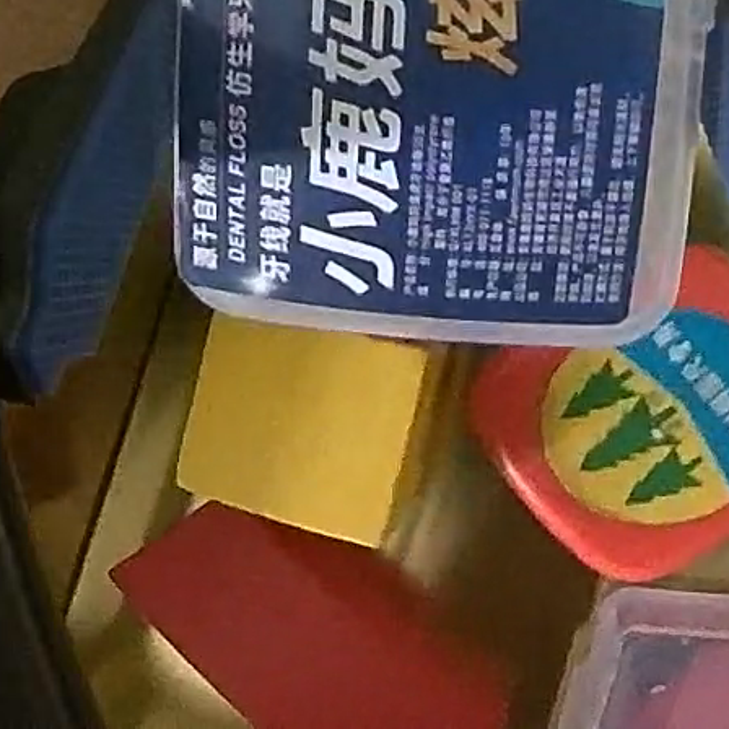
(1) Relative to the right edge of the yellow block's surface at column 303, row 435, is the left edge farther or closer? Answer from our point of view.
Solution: Farther
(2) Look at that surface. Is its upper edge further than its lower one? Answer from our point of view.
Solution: No
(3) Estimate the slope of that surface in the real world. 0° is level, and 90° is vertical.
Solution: 4°
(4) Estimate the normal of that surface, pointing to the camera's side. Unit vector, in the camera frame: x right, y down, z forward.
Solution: x=-0.26, y=0.18, z=-0.95
